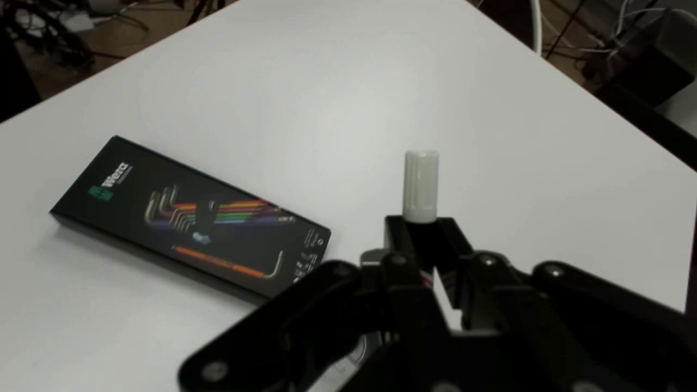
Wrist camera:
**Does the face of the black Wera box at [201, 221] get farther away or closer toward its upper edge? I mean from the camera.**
farther away

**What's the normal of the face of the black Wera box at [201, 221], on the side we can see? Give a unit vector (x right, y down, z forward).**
(0.30, -0.46, -0.84)

